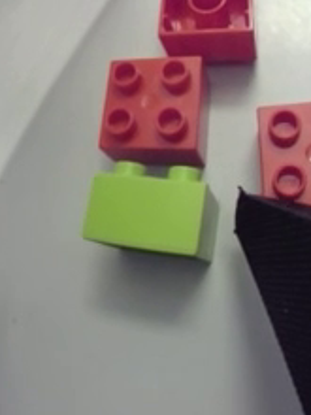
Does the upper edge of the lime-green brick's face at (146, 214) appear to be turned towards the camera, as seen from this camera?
no
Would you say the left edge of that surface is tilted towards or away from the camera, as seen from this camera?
away
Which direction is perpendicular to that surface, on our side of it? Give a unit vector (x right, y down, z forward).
x=-0.23, y=-0.20, z=-0.95
